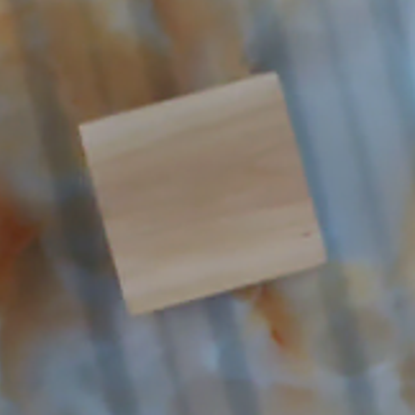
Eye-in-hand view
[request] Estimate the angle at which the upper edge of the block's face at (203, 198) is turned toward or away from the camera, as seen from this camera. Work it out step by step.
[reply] Normal (right, down, forward): [-0.02, -0.08, -1.00]
Result: 5 degrees away
